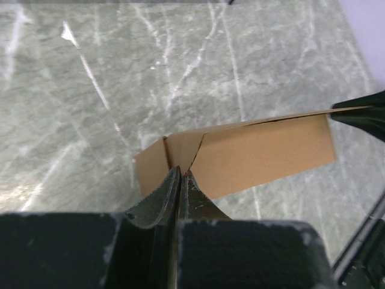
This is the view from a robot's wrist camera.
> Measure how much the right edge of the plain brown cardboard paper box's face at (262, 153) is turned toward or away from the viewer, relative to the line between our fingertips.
away from the viewer by 25°
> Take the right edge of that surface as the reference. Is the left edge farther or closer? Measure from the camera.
closer
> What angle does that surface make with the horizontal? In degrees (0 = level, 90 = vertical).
9°
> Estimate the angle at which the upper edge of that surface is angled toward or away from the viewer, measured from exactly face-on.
away from the viewer by 2°
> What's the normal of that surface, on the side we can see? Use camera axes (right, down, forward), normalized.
(0.43, -0.05, -0.90)
